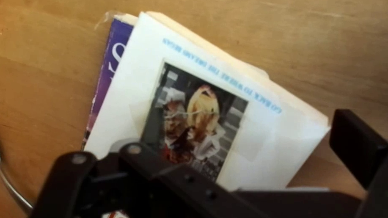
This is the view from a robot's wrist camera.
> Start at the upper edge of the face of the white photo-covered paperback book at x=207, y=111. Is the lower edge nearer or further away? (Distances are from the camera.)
further away
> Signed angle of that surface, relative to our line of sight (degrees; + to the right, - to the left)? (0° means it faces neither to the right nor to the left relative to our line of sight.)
-20
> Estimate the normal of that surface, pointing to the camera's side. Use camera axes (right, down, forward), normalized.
(-0.37, 0.23, -0.90)
